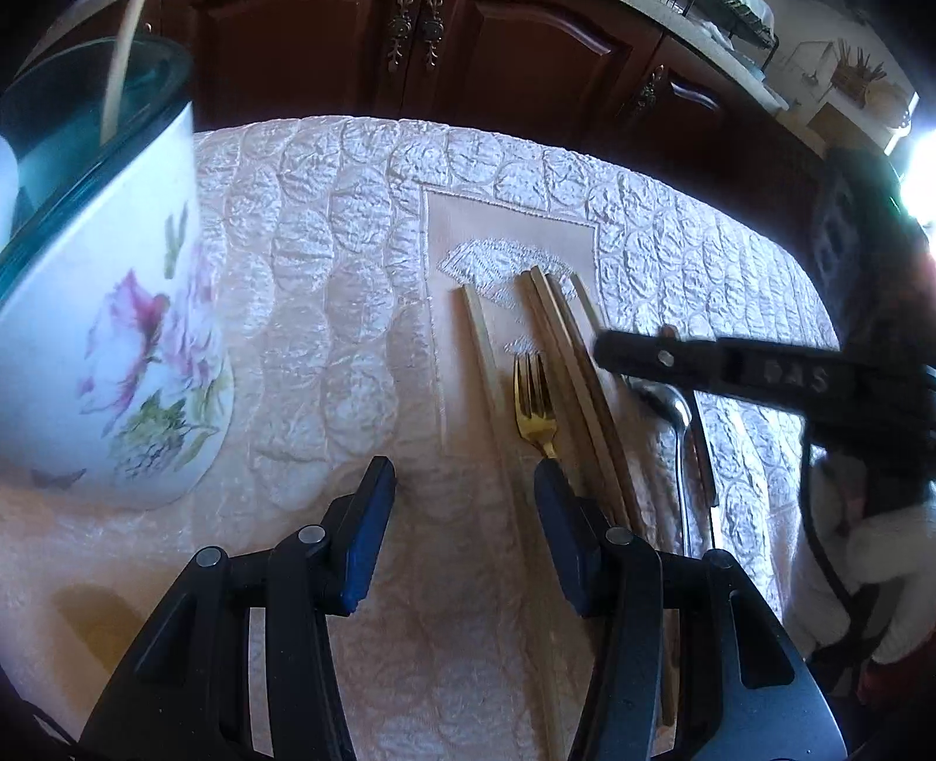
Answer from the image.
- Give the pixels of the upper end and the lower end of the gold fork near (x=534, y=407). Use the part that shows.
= (x=523, y=353) and (x=544, y=460)
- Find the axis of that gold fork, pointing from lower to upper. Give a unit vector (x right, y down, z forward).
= [-0.12, -0.91, 0.41]
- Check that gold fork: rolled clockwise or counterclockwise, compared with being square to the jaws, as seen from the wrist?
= CCW
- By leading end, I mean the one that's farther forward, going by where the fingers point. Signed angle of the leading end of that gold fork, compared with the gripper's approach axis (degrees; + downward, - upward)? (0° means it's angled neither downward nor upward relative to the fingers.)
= -51
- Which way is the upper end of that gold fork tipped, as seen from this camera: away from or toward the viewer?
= Away
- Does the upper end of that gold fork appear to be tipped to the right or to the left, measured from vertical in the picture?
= Left
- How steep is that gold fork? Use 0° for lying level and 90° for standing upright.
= 3°
